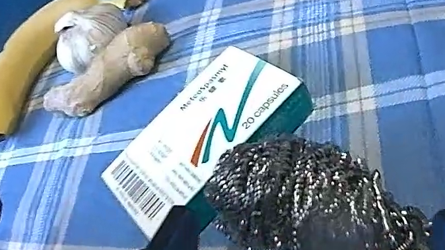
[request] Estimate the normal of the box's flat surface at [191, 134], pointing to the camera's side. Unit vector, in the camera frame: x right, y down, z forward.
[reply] [-0.40, -0.57, -0.72]
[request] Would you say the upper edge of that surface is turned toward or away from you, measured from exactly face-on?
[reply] Away.
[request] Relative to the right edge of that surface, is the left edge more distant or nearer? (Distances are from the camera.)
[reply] More distant.
